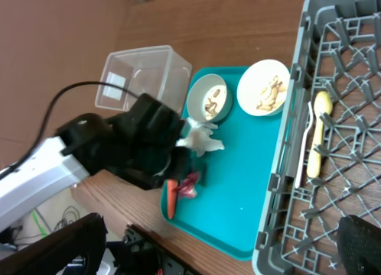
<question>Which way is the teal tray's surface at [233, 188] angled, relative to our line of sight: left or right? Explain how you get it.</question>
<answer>Normal (right, down, forward): [-0.66, -0.19, -0.72]
Result: left</answer>
